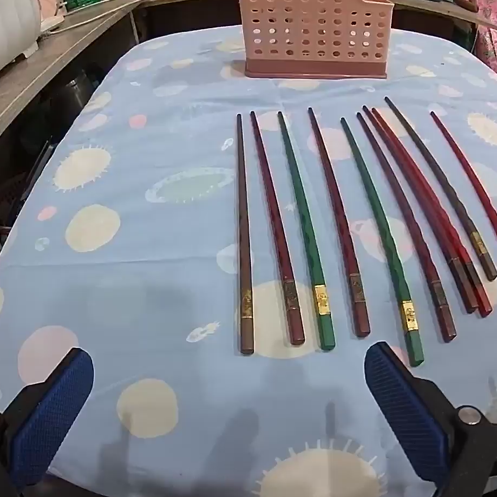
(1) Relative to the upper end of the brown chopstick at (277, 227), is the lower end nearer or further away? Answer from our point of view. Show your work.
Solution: Ends: lower (298, 345); upper (251, 111)
Axis, upper to lower (right, down, forward): x=0.10, y=0.80, z=-0.60
Result: Nearer.
